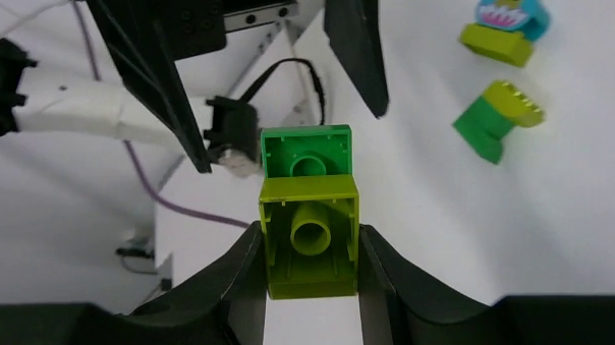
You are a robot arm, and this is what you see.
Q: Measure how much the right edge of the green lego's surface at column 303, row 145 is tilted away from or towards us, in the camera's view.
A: 3° towards
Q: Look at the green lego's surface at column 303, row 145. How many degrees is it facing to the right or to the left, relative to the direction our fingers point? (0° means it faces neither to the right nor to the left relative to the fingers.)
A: 2° left
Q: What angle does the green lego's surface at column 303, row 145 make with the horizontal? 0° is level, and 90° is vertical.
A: 60°
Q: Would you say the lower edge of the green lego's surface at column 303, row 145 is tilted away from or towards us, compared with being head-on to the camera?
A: Away
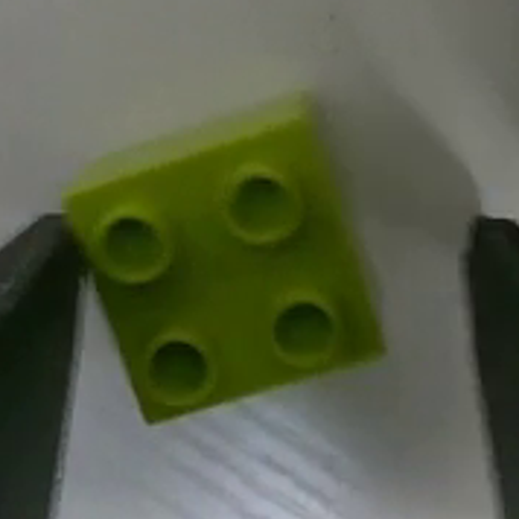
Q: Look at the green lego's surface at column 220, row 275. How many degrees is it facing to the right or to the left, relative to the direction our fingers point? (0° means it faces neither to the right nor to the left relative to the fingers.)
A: 5° left
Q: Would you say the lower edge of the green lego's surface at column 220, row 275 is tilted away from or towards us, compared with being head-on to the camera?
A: Away
